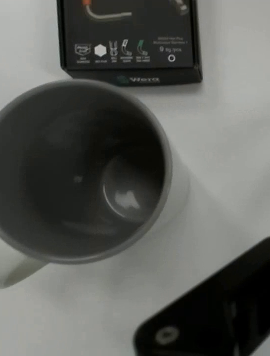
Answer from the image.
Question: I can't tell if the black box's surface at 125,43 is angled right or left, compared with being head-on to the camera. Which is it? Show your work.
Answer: Normal (right, down, forward): x=-0.25, y=-0.05, z=-0.97
Result: Left.

